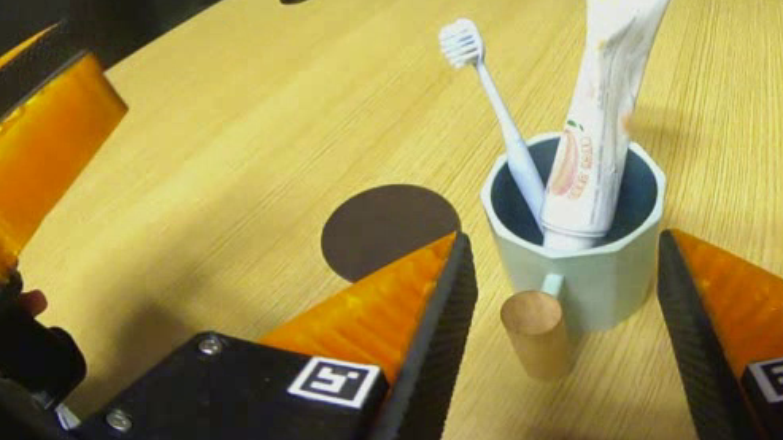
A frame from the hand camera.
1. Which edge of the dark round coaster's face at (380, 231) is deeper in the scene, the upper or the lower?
upper
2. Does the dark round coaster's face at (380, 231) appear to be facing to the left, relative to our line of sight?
yes
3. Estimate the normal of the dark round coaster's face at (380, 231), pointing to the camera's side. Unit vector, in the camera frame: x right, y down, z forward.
(-0.29, -0.56, -0.78)
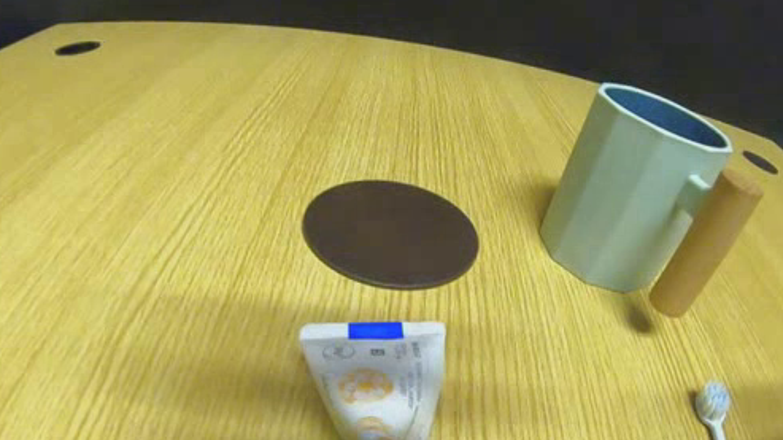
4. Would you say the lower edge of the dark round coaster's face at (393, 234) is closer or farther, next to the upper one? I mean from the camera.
closer
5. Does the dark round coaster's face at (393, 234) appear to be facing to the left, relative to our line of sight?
no
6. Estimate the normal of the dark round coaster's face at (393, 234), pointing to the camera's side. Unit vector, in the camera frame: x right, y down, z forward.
(0.17, -0.75, -0.64)
